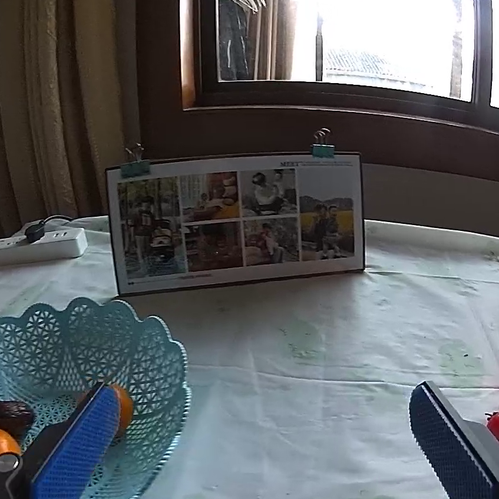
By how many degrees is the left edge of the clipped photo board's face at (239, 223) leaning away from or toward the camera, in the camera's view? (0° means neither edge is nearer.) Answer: Toward the camera by 7 degrees.
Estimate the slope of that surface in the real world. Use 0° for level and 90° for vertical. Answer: 72 degrees.
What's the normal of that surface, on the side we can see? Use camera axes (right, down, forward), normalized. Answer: x=0.15, y=0.13, z=-0.98
